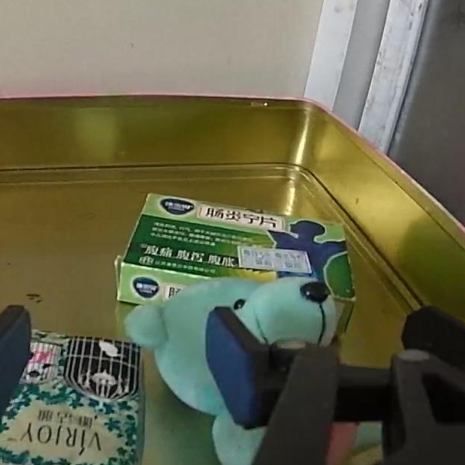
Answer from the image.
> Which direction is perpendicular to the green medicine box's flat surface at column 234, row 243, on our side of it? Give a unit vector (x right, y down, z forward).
(0.15, -0.83, -0.54)
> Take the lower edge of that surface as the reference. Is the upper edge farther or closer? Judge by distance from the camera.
farther
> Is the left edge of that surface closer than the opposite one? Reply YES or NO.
YES
